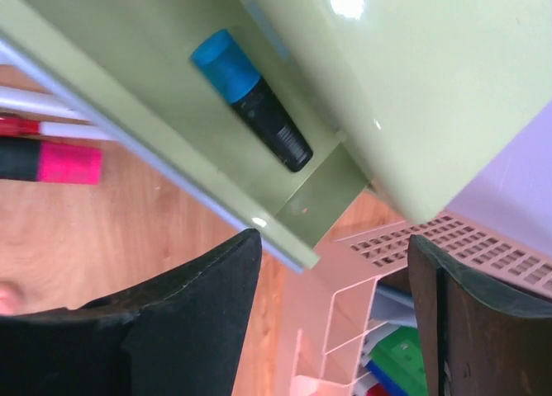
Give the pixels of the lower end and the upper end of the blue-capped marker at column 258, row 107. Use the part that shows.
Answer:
column 304, row 166 and column 206, row 39
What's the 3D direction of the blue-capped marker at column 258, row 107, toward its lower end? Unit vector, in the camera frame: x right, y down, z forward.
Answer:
x=0.53, y=0.56, z=0.64
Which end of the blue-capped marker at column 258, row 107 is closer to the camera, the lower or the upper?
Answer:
upper
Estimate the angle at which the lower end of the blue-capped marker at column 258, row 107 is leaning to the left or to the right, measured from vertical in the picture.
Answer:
38° right
